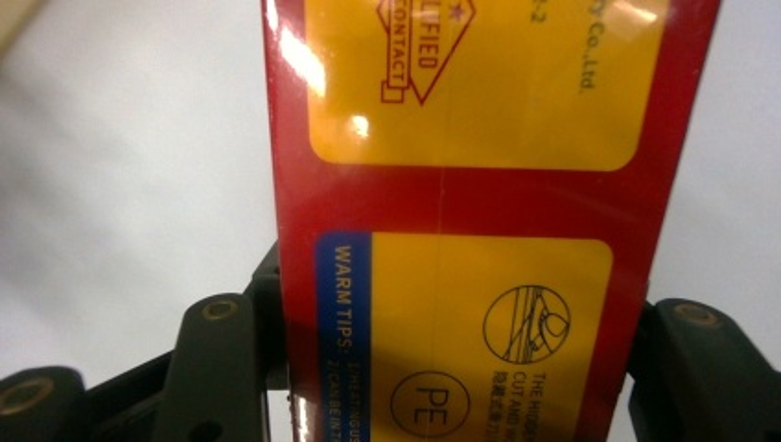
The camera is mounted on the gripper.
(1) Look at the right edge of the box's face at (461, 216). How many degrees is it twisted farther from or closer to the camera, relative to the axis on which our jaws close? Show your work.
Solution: Normal (right, down, forward): x=-0.04, y=0.33, z=-0.94
Line between the fingertips: x=1.00, y=0.01, z=0.01
Result: 3 degrees closer to the camera
